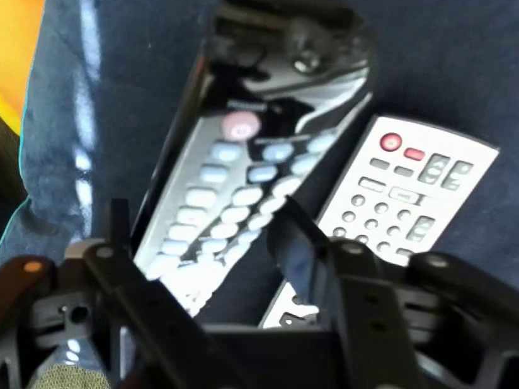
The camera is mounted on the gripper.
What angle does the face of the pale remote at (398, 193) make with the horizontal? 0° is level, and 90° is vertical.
19°
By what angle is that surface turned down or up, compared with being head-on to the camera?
Down by 31°
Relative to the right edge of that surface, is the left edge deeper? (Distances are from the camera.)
No
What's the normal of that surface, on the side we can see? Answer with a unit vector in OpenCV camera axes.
x=0.10, y=0.49, z=-0.87
